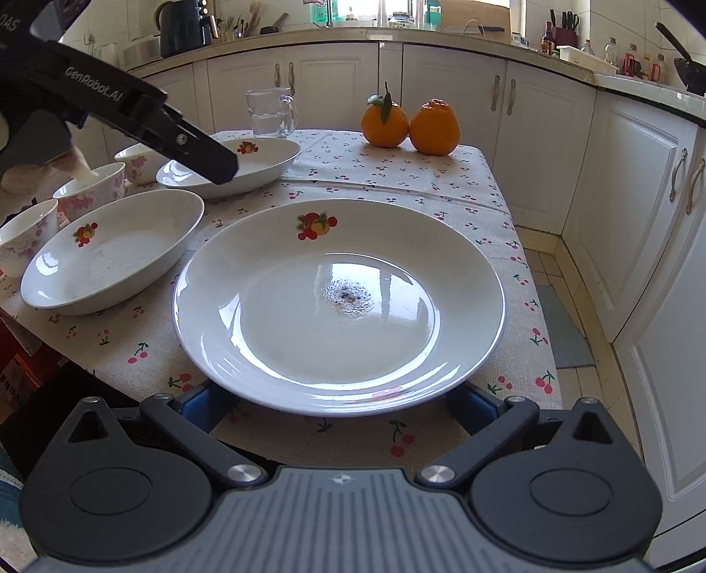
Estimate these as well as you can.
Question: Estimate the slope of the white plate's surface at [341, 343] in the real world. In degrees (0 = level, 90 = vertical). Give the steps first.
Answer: Normal (right, down, forward): (-0.01, -0.84, -0.54)
Up: (0.03, -0.78, -0.62)
Result: 6 degrees

